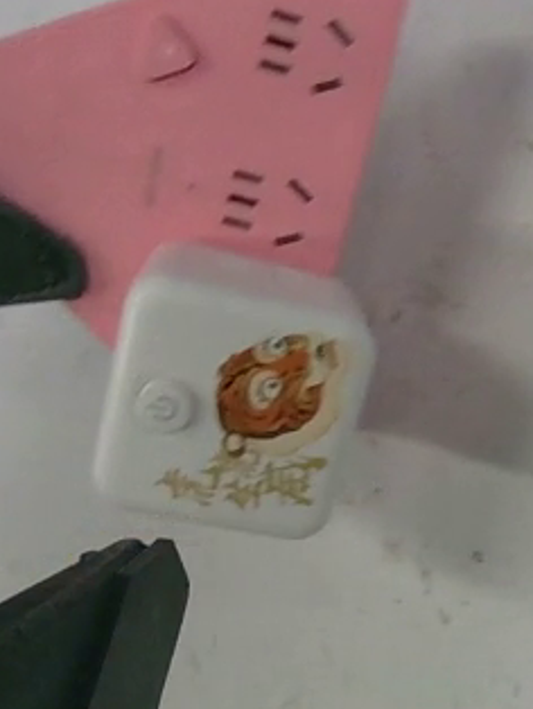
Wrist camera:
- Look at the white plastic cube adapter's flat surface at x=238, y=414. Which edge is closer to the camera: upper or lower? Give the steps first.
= Normal (right, down, forward): x=-0.06, y=0.28, z=-0.96
Result: Upper.
